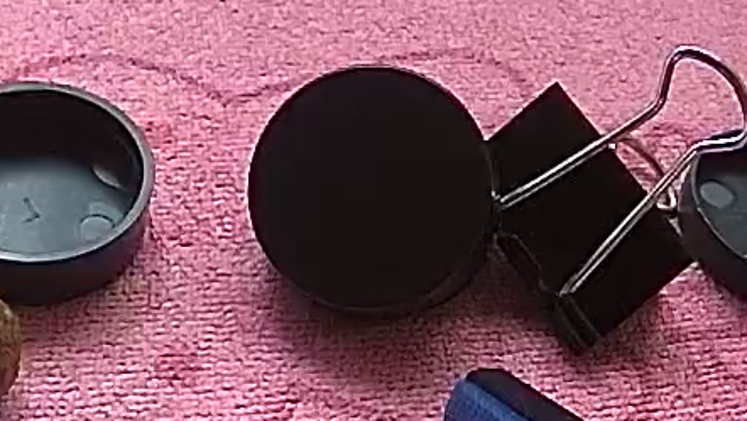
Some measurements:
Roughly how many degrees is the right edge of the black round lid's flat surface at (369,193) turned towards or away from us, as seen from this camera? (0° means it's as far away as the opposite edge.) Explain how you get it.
Normal (right, down, forward): [-0.08, -0.10, -0.99]
Result: 5° towards
